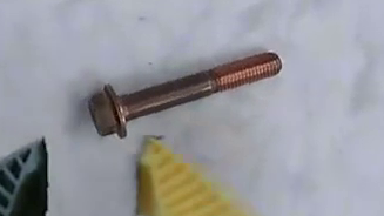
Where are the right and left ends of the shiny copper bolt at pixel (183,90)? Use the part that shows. (280,59) and (92,120)
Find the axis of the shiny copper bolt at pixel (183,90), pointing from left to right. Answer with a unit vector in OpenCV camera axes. [0.90, -0.31, 0.31]
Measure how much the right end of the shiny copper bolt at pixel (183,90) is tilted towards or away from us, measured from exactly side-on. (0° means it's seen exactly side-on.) 18° away from us.
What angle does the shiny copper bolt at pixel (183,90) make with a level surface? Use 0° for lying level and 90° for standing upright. 7°.
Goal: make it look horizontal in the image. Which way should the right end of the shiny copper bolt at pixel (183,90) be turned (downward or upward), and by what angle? Turn it 18° downward.
